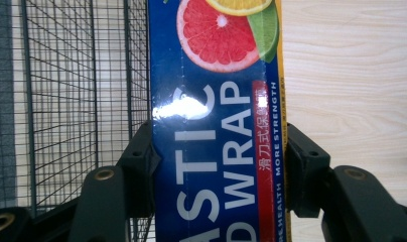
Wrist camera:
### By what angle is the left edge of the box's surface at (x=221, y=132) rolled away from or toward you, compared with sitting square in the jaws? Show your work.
Normal (right, down, forward): x=0.00, y=-0.05, z=-1.00
Line between the fingertips: x=1.00, y=0.00, z=0.05
Result: 3° away from me

